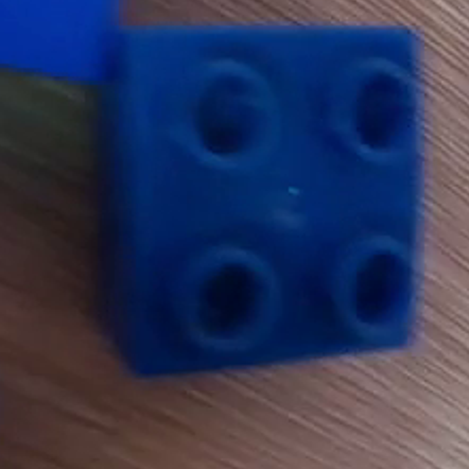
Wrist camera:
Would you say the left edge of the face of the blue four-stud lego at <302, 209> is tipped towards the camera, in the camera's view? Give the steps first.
Normal (right, down, forward): x=0.34, y=0.13, z=-0.93
Result: yes
